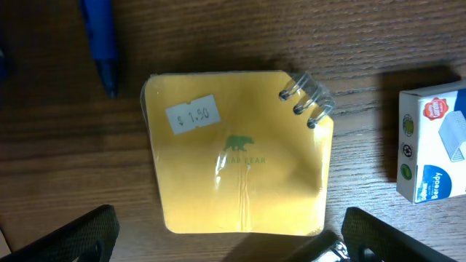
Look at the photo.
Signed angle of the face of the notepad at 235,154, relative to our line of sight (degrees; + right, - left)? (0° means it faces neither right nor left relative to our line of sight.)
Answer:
-2
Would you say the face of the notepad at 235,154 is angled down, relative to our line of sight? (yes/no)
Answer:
Yes.
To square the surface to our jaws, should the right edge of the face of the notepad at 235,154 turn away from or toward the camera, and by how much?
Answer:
Turn it 3° away from the camera.
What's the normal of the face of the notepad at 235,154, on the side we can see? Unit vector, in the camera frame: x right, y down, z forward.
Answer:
(-0.04, 0.30, -0.95)
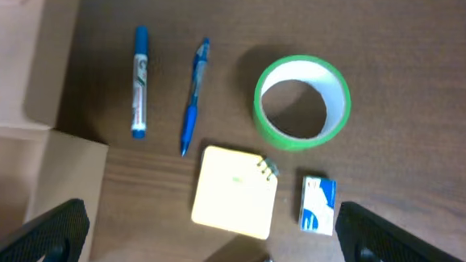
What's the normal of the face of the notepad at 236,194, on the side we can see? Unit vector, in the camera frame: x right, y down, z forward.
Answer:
(-0.05, -0.12, -0.99)
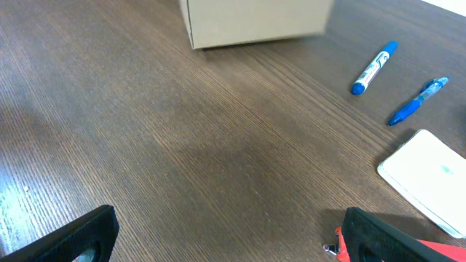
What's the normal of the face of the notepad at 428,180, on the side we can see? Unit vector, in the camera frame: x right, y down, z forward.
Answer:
(0.02, -0.57, -0.82)
